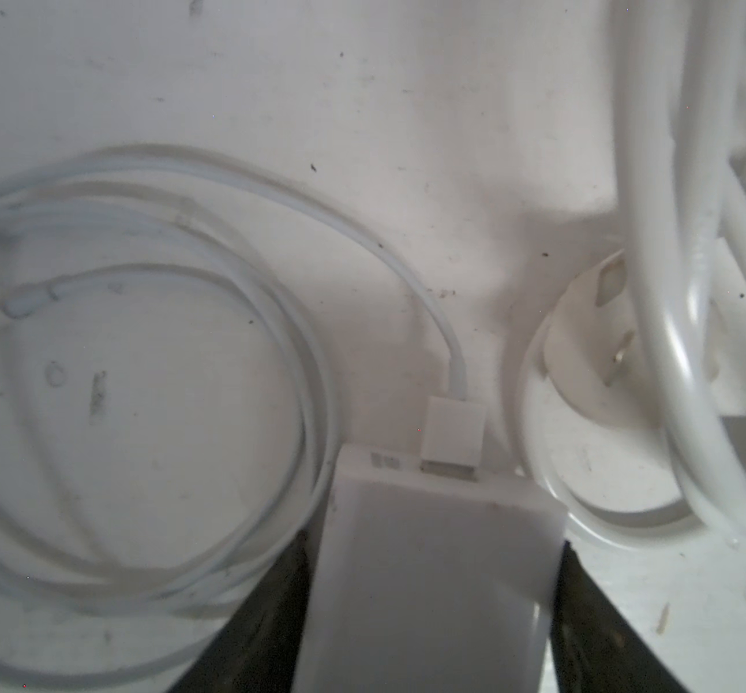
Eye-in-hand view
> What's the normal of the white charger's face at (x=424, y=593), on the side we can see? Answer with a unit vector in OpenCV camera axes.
[-0.02, 0.01, -1.00]
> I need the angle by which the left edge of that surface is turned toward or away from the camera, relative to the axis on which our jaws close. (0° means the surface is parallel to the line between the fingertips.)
toward by 5°
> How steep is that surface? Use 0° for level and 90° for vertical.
3°
